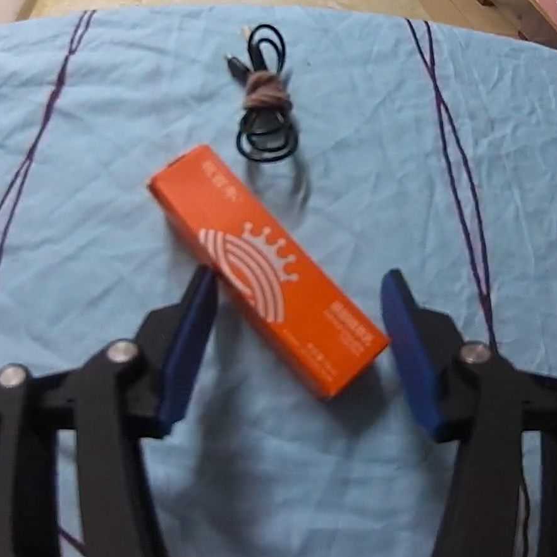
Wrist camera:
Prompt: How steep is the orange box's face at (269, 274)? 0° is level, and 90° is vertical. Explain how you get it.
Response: Normal (right, down, forward): (0.03, -0.29, -0.96)
Up: (0.03, -0.28, -0.96)
Result: 1°.

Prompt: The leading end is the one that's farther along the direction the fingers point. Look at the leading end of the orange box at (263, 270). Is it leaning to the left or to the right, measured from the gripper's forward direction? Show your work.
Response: Ends: upper (174, 158); lower (357, 375)
Axis, lower to upper (right, down, forward): (-0.63, -0.74, 0.21)
Fingers: (0.03, -0.48, 0.88)
Result: Left.

